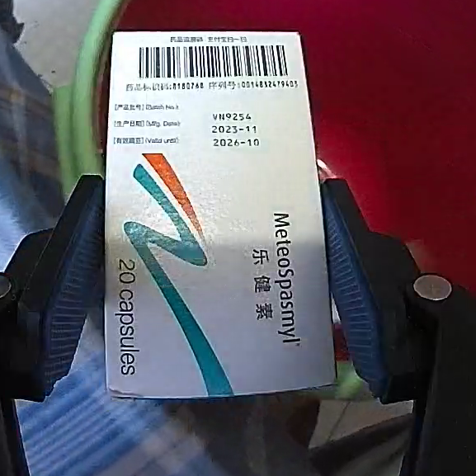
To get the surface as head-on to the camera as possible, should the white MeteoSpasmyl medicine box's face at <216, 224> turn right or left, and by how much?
Turn it 3 degrees left.
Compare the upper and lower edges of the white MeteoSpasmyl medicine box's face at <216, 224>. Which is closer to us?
The lower edge.
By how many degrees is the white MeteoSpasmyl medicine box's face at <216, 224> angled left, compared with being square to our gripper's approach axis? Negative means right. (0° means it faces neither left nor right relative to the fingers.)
-3
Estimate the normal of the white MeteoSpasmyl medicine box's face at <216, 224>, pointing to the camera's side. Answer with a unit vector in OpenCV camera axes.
[0.09, -0.13, -0.99]
